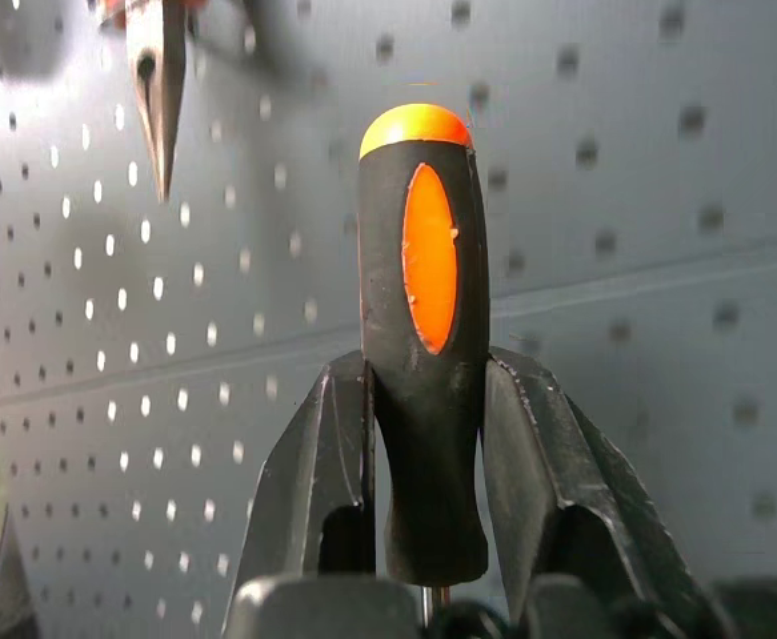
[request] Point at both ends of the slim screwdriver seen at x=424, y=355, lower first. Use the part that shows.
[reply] x=439, y=621 and x=409, y=104
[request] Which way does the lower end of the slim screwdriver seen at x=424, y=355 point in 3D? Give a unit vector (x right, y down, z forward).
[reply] x=0.06, y=1.00, z=0.05
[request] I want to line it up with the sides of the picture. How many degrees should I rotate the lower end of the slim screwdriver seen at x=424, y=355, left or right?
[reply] turn it left by 3 degrees
